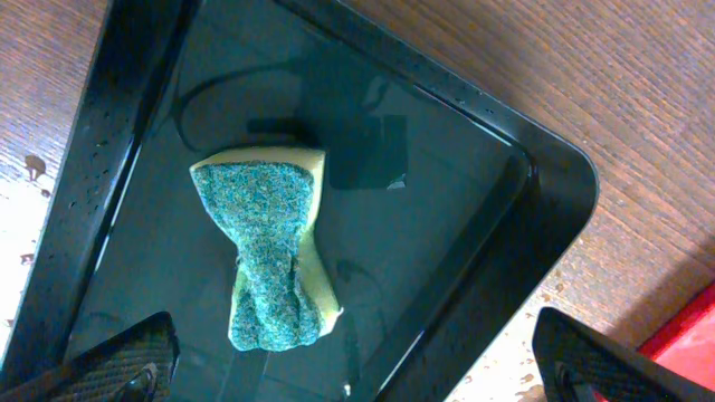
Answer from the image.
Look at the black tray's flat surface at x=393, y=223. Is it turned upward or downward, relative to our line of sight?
Down
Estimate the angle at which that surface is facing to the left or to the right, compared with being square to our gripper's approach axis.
5° right
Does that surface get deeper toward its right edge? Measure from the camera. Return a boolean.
True
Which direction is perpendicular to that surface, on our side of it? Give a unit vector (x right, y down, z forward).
x=0.07, y=0.34, z=-0.94
